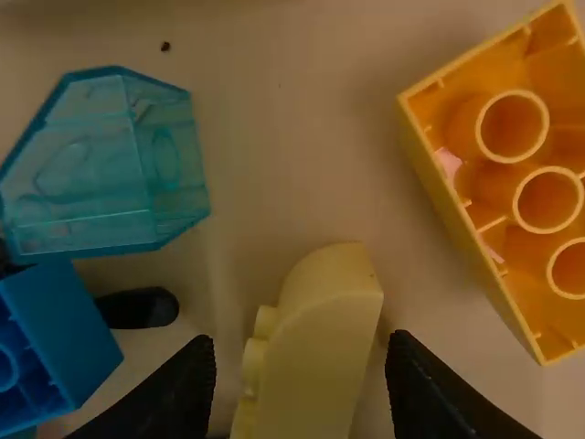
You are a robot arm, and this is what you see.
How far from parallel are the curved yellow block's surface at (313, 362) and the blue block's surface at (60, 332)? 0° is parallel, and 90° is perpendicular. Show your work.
Normal (right, down, forward): [-0.07, 0.27, -0.96]
Other normal: [0.96, -0.22, -0.15]
Result: 89 degrees

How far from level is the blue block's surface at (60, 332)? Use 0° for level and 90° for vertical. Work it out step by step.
Normal (right, down, forward): [0.96, -0.22, -0.15]
Up: [-0.09, 0.22, -0.97]
Result: 89 degrees

